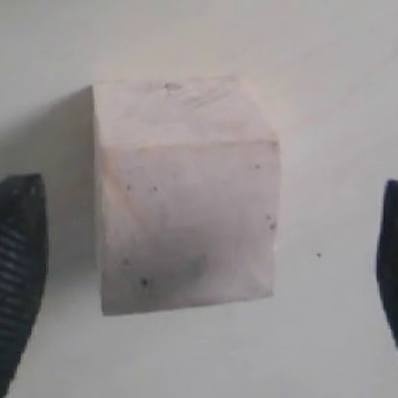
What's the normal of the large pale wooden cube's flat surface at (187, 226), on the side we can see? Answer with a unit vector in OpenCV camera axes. [0.20, 0.46, -0.86]
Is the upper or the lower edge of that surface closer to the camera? The upper edge
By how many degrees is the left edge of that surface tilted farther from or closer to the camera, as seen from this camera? 12 degrees closer to the camera
